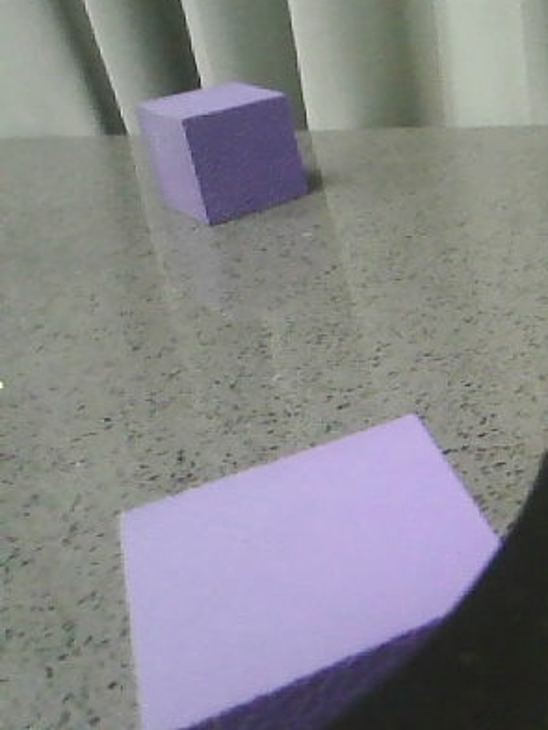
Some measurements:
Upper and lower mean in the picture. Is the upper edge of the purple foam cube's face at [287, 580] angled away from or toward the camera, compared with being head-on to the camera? away from the camera
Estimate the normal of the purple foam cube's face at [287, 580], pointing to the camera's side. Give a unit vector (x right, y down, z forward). [-0.21, -0.86, -0.47]
